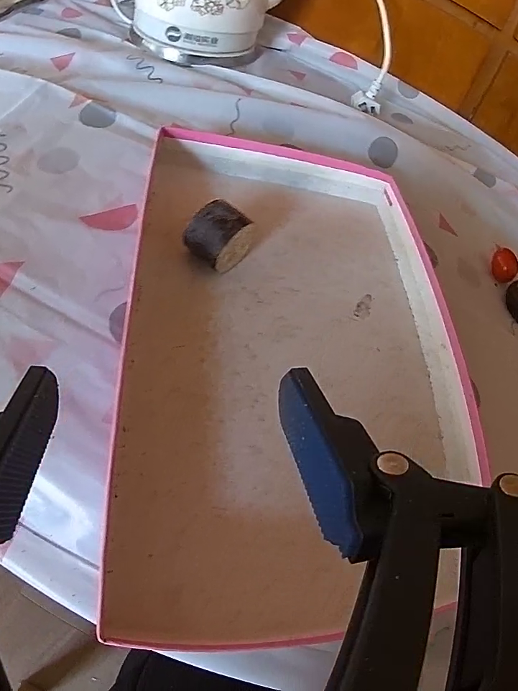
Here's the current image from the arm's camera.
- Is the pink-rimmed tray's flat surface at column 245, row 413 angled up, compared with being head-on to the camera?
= Yes.
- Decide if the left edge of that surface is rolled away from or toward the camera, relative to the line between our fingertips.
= Toward.
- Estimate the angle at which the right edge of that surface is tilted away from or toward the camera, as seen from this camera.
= 19 degrees away.
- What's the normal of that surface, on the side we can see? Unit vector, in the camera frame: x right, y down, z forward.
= [0.32, -0.48, -0.82]
